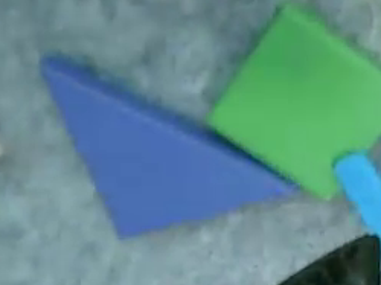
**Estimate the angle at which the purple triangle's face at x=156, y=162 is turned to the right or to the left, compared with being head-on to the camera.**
left by 22 deg

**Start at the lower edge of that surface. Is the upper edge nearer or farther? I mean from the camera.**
nearer

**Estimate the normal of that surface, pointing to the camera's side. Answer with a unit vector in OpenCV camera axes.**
x=-0.31, y=0.34, z=-0.89

